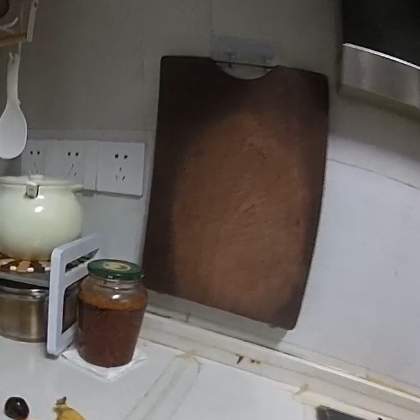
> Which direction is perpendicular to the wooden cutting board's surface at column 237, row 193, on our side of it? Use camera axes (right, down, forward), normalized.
(-0.18, 0.01, -0.98)
